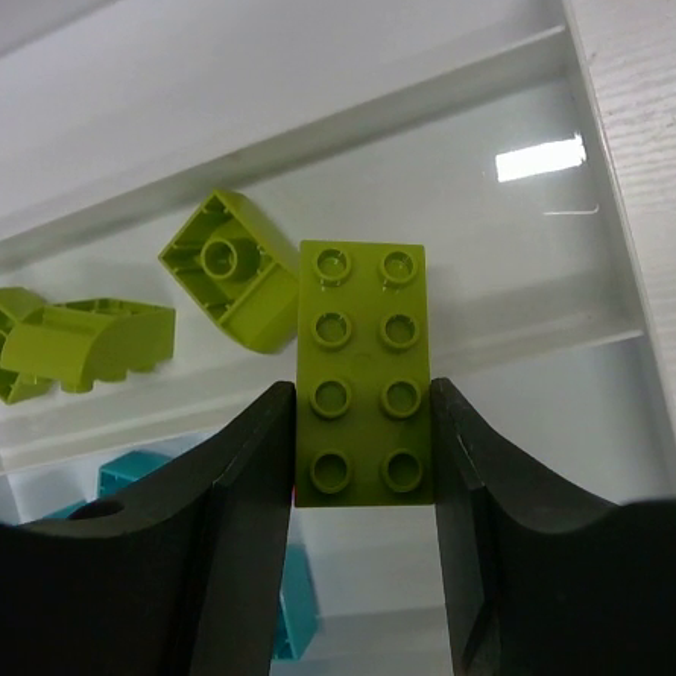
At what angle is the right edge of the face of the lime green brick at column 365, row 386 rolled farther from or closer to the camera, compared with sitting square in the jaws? farther by 8 deg
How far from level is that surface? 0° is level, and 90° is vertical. 30 deg
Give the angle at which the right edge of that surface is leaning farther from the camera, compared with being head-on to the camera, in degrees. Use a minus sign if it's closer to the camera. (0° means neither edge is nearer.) 5
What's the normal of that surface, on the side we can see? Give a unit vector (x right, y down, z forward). x=0.04, y=-0.20, z=-0.98
